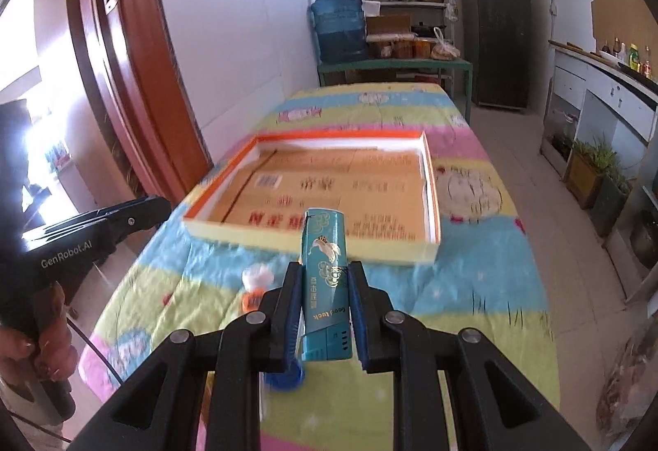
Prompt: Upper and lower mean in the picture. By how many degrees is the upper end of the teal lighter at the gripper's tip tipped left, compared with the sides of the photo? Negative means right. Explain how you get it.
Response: Ends: upper <322, 208>; lower <328, 361>
Result: 2

